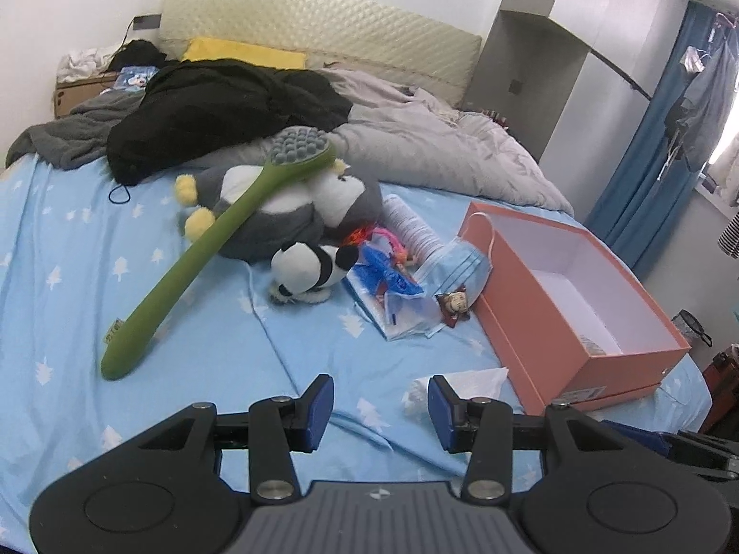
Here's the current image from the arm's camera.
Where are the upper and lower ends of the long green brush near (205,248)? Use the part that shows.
(325,133) and (104,378)
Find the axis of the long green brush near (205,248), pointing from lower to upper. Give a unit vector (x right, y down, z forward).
(0.42, -0.70, 0.58)
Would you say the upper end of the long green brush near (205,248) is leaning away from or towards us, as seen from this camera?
away
